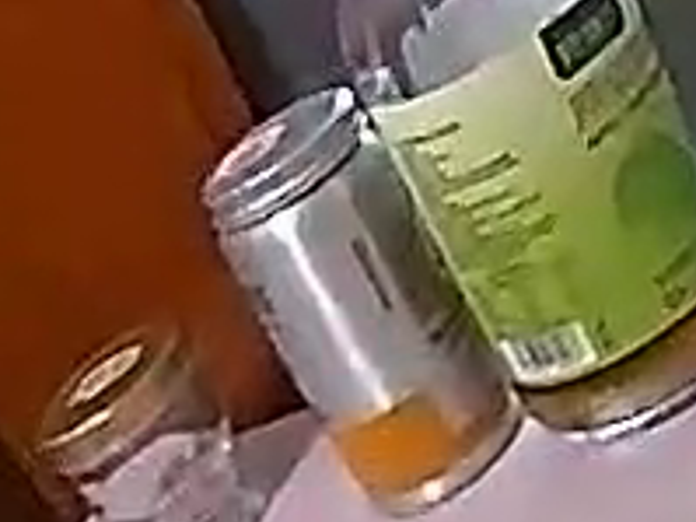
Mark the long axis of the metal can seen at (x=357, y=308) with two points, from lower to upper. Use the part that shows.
(x=458, y=491) and (x=262, y=123)
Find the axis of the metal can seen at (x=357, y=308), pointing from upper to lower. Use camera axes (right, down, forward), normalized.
x=0.50, y=0.83, z=0.27
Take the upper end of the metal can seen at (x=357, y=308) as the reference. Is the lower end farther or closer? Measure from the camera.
farther
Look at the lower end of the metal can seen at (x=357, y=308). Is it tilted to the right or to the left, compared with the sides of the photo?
to the right
